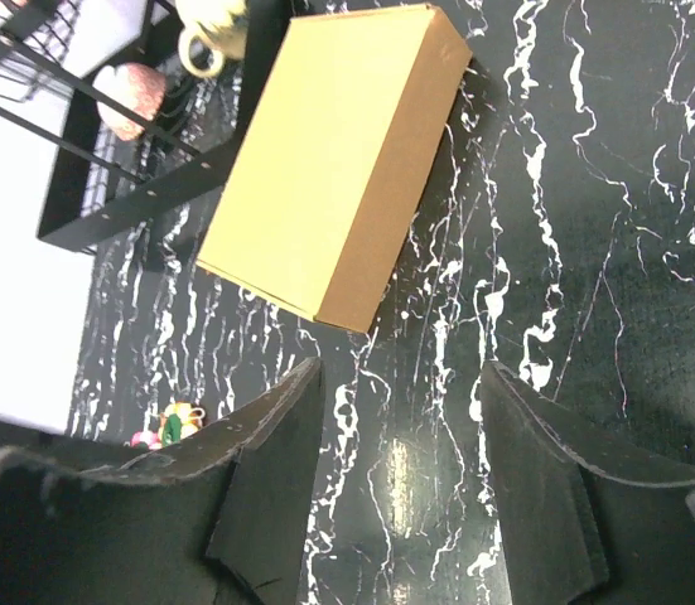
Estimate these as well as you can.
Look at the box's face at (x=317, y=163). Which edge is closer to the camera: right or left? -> Right.
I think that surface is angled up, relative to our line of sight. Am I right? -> Yep.
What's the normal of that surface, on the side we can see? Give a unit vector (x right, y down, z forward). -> (-0.65, -0.21, -0.73)
